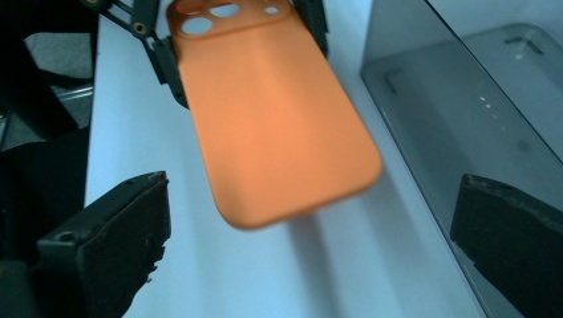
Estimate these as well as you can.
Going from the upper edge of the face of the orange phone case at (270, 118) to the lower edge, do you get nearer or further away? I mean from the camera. nearer
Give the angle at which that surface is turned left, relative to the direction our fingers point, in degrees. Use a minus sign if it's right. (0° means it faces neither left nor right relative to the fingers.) 0
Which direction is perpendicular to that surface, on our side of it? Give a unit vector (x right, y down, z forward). [0.01, -0.45, -0.89]
